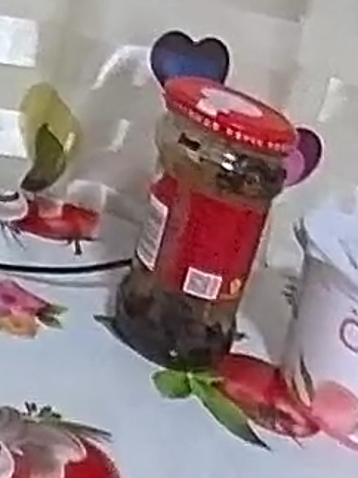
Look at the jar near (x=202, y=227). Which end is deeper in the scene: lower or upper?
Lower
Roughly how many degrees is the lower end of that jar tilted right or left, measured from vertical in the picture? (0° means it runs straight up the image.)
17° left
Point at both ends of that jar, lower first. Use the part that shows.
(x=156, y=361) and (x=240, y=91)
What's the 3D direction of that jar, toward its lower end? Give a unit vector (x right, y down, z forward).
x=-0.32, y=0.87, z=0.37
